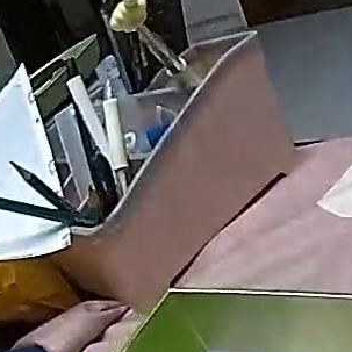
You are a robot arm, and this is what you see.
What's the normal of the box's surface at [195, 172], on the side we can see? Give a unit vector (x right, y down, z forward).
x=0.59, y=0.07, z=-0.80
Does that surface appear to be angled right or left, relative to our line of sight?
right
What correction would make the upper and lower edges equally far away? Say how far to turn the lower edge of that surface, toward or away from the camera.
turn it toward the camera by 5 degrees
